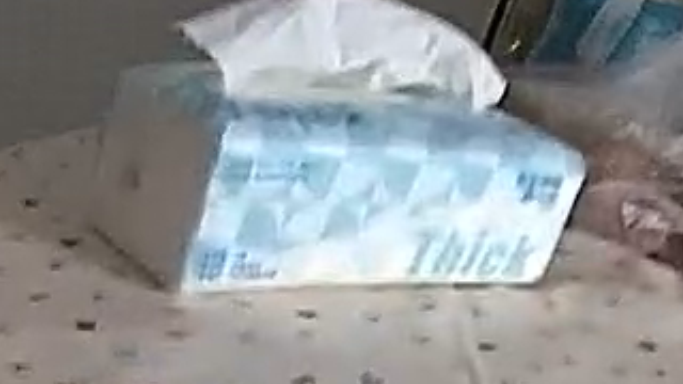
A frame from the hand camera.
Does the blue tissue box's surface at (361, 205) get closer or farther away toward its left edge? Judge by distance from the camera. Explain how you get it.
Normal (right, down, forward): (0.48, 0.35, -0.81)
Result: closer
